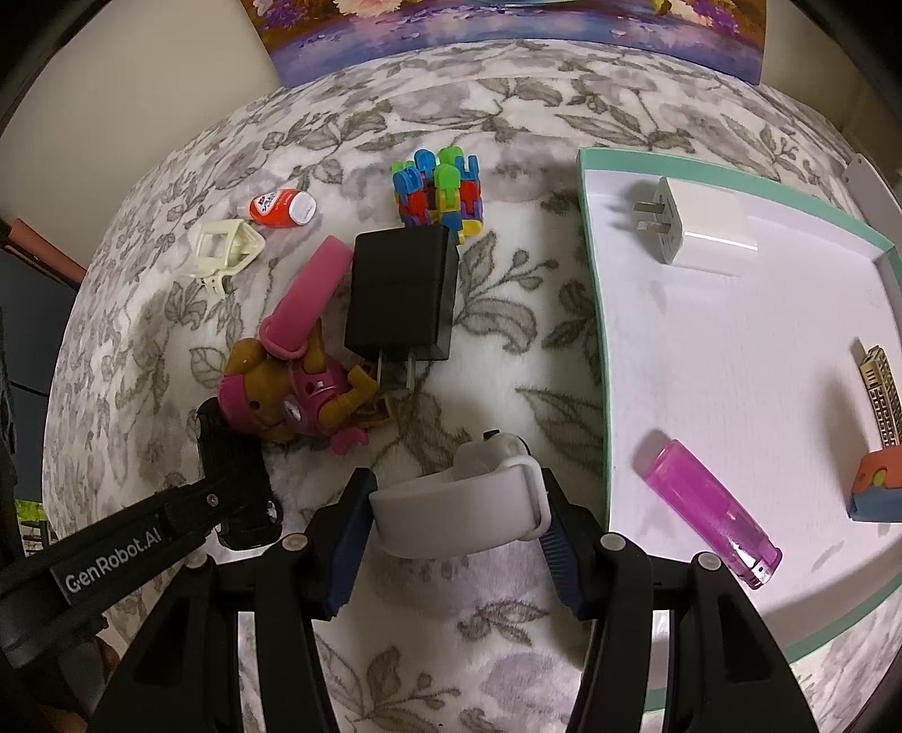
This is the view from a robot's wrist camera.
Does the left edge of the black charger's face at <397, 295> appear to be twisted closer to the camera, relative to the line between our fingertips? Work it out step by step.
Normal (right, down, forward): [-0.14, -0.18, -0.97]
Line between the fingertips: [1.00, 0.00, 0.01]
Result: no

